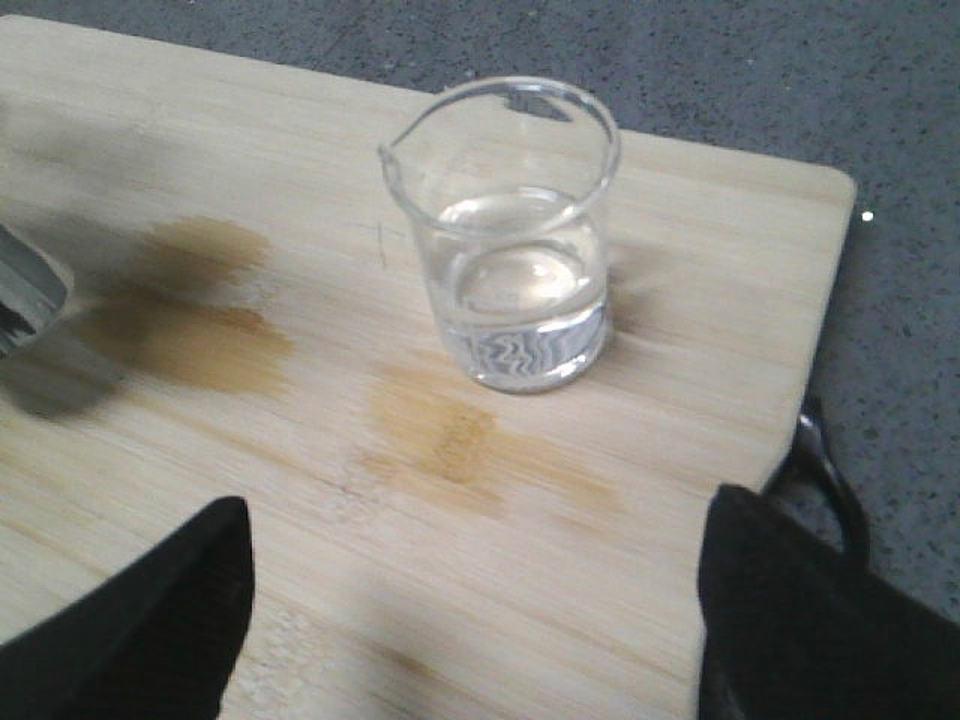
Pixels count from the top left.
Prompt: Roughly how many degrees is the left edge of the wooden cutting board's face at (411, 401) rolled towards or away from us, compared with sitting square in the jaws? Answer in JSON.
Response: {"direction": "away", "degrees": 6}

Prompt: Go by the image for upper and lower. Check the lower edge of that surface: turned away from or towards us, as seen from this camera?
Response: Towards

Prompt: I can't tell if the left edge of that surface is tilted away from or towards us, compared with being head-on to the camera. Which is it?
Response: Away

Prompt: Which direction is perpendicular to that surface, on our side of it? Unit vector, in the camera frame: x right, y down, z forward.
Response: (-0.12, -0.59, -0.80)

